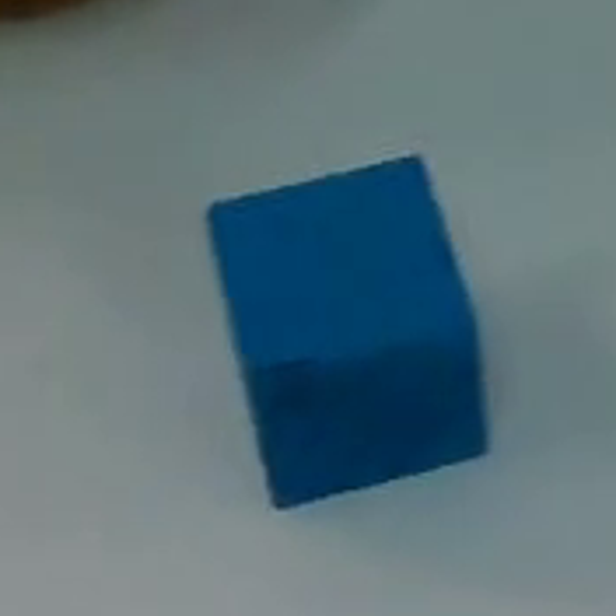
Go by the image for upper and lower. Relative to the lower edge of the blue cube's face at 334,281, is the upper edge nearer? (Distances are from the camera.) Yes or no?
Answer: No.
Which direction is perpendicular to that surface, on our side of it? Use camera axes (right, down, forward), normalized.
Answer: (-0.12, -0.62, -0.78)
